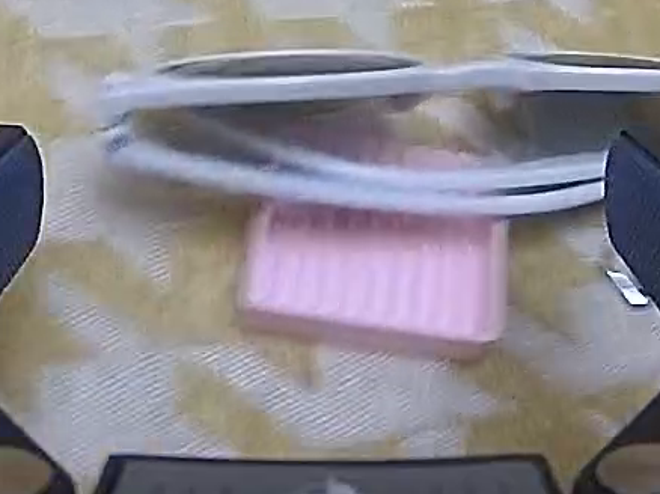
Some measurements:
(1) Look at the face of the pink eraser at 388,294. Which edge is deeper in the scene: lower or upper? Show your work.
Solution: Normal (right, down, forward): (0.07, -0.50, -0.86)
Result: upper
